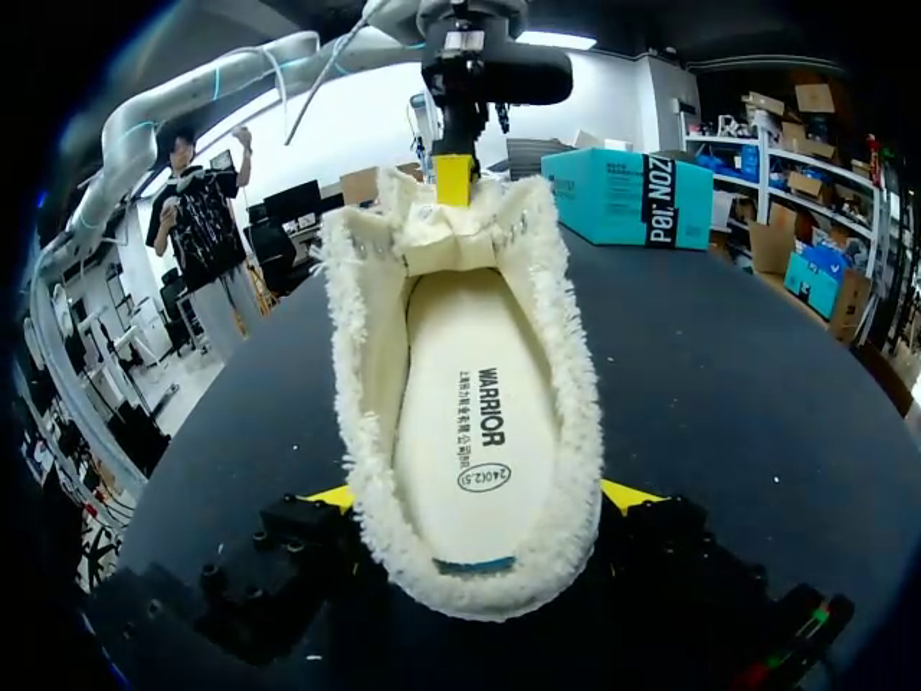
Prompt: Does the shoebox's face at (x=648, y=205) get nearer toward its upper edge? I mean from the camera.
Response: yes

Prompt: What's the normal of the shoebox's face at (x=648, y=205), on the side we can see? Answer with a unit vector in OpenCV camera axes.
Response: [-0.04, 0.55, -0.84]

